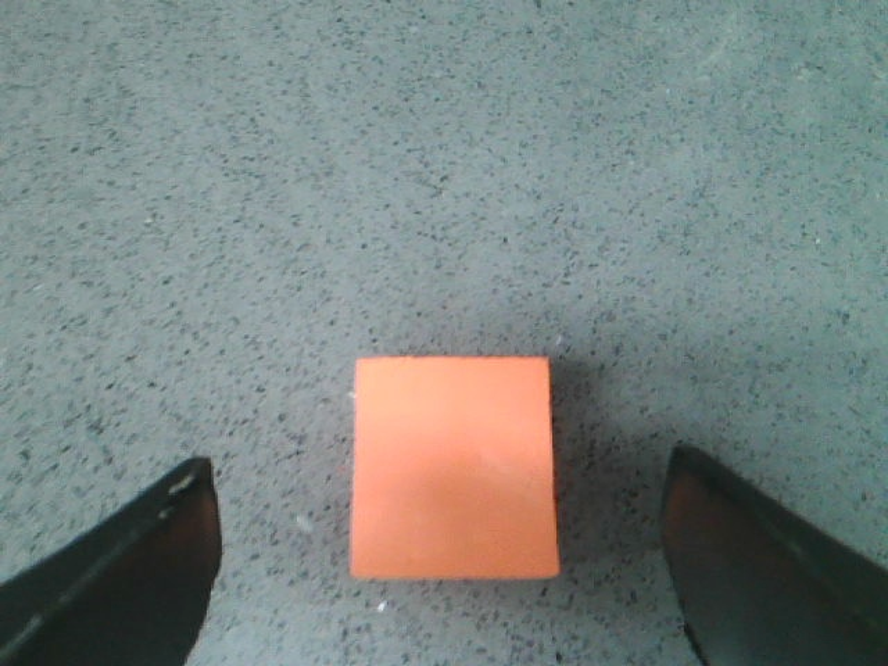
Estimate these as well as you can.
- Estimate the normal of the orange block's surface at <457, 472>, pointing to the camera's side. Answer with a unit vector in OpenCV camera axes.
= [0.04, -0.32, -0.95]
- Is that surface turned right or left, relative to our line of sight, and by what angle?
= 3 deg right
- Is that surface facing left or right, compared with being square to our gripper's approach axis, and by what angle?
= 4 deg right
